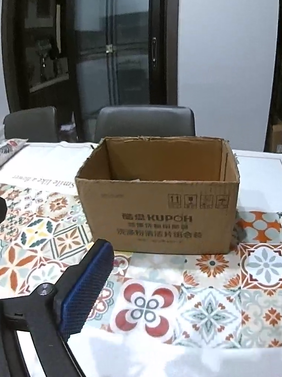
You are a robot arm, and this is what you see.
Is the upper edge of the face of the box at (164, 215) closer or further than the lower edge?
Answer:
Closer
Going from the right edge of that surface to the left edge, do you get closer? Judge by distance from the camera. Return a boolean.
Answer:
False
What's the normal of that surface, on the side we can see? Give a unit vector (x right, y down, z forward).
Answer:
x=-0.19, y=0.59, z=-0.78
